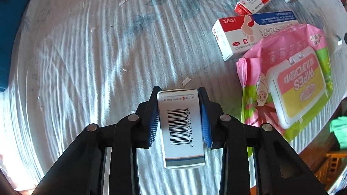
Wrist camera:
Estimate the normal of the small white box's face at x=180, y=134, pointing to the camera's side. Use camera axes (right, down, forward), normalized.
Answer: (-0.03, -0.10, -0.99)
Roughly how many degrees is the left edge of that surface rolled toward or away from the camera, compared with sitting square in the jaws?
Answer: 0°
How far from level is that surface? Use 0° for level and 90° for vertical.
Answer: 3°
